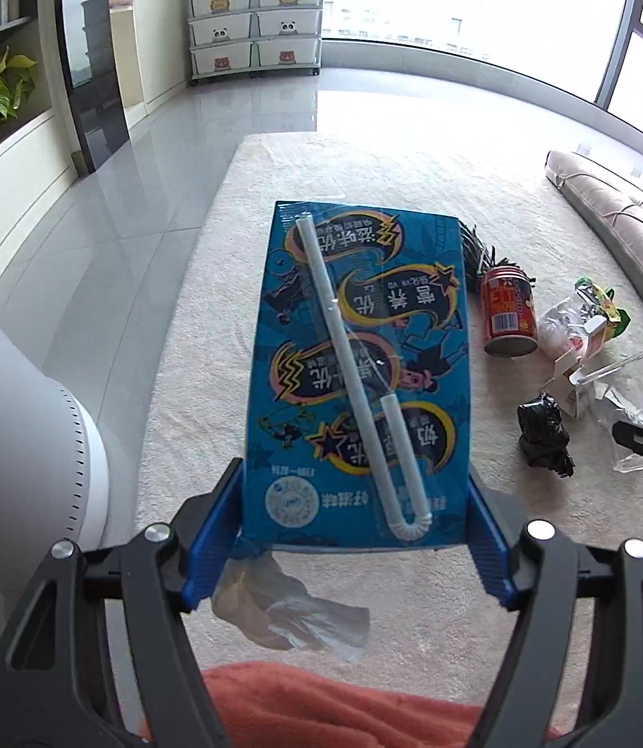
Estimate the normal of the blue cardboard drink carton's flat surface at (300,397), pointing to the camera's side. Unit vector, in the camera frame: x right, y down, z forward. (-0.04, -0.17, -0.98)
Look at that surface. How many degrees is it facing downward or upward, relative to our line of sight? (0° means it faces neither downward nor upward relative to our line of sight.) upward by 6°
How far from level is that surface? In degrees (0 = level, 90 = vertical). 23°
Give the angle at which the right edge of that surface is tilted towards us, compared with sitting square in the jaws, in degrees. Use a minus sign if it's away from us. -2
